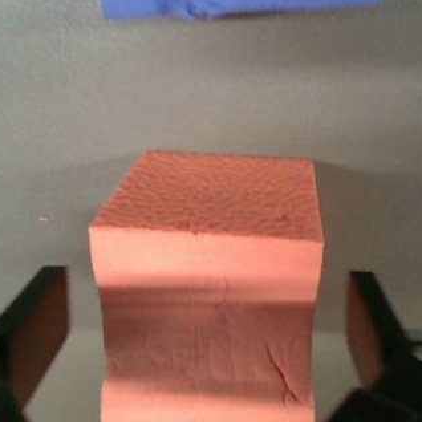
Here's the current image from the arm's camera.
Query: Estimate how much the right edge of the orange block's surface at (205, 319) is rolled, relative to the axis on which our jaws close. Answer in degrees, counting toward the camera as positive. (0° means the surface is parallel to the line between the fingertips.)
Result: 4
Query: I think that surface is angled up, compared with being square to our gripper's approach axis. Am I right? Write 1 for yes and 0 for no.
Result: 0
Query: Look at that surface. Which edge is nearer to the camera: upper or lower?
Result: The upper edge
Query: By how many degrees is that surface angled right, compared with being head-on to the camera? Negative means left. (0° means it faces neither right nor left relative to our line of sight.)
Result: -9
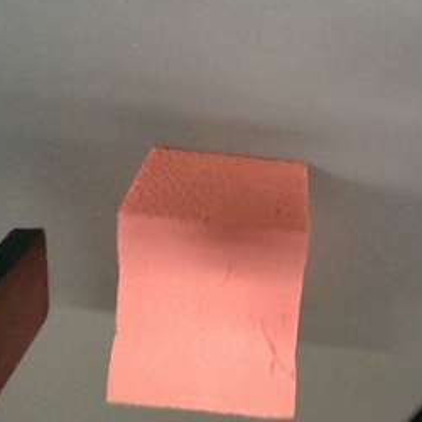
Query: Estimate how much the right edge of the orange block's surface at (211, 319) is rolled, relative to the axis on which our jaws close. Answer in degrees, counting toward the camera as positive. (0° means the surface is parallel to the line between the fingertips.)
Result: 1
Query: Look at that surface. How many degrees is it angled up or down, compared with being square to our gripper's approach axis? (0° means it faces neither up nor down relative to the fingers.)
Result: 1° down
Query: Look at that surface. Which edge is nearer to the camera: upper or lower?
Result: The upper edge
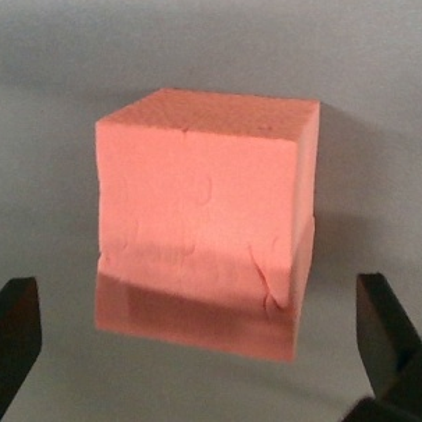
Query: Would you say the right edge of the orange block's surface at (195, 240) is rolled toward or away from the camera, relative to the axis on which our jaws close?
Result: Toward the camera
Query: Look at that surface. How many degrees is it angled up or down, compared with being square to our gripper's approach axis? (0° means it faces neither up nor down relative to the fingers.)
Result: 2° down
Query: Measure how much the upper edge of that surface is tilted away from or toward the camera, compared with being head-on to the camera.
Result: 25° toward the camera
